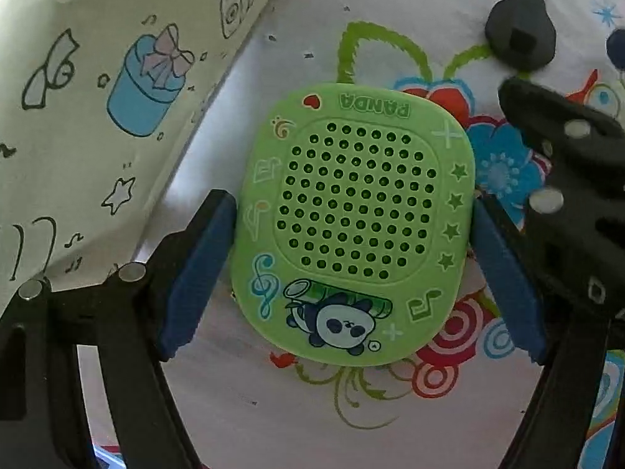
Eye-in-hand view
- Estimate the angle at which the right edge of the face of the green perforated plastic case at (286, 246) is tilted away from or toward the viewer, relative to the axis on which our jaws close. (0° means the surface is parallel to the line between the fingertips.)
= toward by 3 degrees
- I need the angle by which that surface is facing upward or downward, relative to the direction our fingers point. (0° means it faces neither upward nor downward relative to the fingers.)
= up by 35 degrees
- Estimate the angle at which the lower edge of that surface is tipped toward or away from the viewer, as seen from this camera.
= away by 3 degrees
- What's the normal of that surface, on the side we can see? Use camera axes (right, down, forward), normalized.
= x=-0.14, y=0.02, z=-0.99
